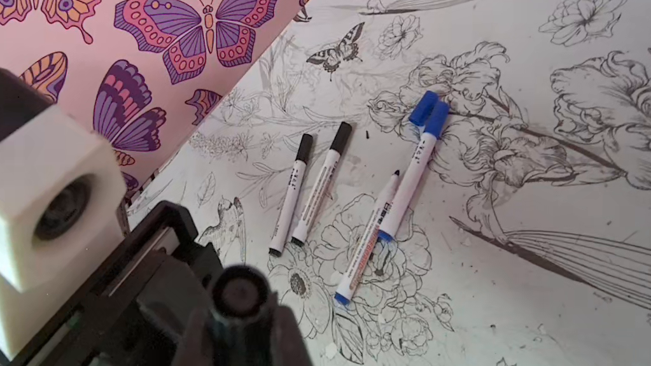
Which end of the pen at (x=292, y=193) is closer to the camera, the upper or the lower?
Lower.
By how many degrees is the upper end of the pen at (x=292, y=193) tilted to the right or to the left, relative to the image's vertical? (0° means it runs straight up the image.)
Right by 15°.
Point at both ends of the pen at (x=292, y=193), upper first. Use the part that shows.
(x=308, y=134) and (x=275, y=256)
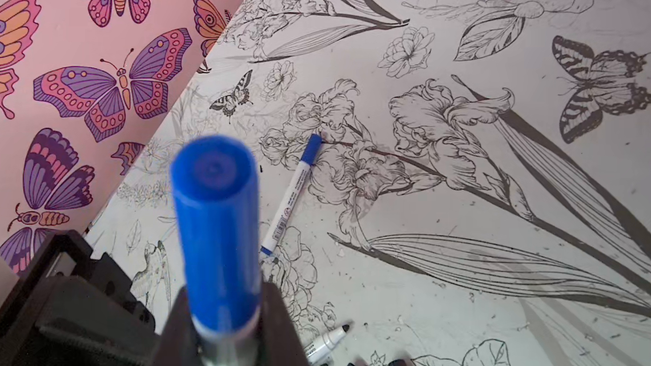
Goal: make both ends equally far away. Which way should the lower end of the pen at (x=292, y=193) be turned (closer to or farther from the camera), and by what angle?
Turn it farther from the camera by 6°.
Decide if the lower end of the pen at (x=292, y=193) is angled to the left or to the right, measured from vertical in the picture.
Left.
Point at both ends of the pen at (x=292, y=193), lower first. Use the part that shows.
(x=265, y=255) and (x=318, y=134)
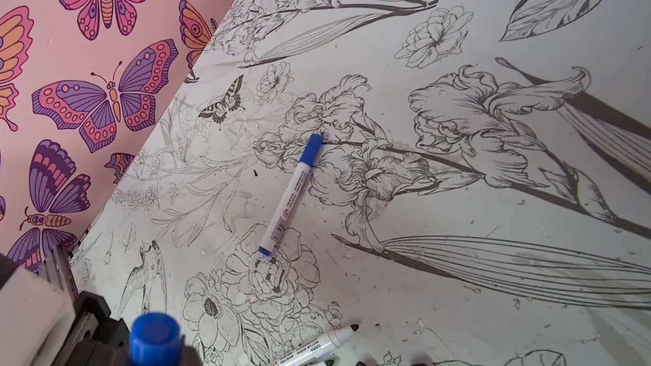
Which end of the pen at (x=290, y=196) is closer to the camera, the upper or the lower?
Lower.
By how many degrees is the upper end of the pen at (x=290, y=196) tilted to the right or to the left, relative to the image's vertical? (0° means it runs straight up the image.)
Right by 25°.
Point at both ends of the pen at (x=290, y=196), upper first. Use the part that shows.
(x=318, y=134) and (x=263, y=255)
